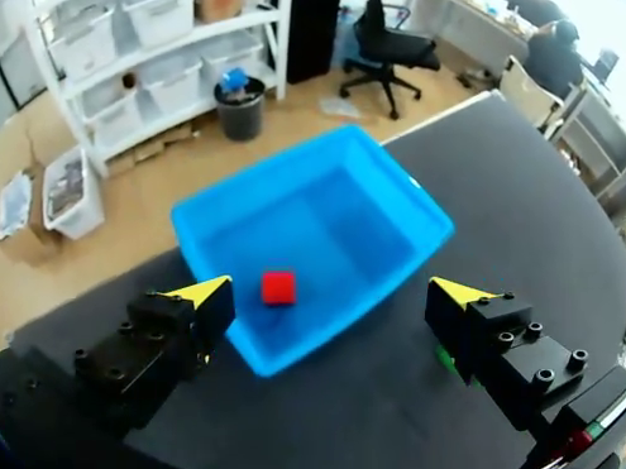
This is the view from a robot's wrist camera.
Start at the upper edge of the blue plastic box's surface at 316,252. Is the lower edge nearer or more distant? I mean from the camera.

Nearer.

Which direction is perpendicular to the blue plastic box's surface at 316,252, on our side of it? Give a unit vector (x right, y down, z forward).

x=0.09, y=-0.39, z=-0.92

